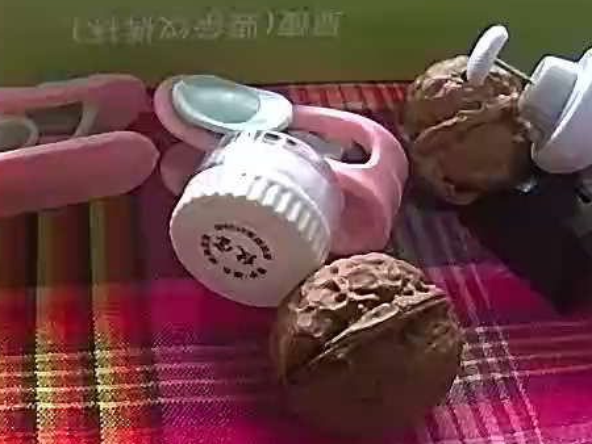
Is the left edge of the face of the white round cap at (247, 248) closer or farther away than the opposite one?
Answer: farther away
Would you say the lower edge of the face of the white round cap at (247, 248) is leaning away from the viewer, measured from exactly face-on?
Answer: yes
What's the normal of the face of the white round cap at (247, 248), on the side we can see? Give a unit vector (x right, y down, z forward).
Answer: (-0.26, 0.62, -0.74)
